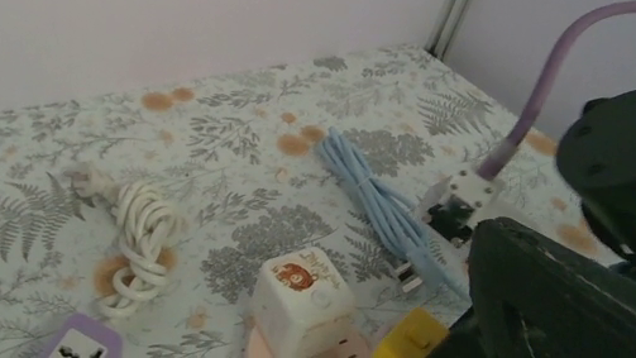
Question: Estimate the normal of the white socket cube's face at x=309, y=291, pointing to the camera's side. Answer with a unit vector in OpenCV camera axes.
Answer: (0.28, -0.69, -0.67)

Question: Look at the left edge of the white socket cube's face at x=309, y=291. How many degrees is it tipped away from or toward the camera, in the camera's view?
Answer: 20° toward.

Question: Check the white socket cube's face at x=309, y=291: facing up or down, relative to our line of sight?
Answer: Up.

